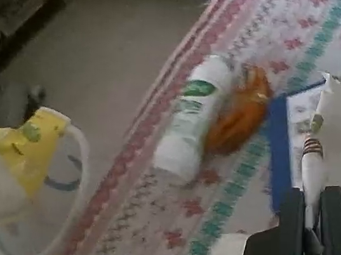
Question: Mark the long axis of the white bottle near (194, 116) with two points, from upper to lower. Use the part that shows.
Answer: (223, 55) and (168, 178)

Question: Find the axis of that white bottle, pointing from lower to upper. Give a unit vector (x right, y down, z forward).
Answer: [0.40, -0.84, 0.36]

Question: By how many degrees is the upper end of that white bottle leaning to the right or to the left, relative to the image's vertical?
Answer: 24 degrees right

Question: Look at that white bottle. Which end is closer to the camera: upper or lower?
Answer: lower

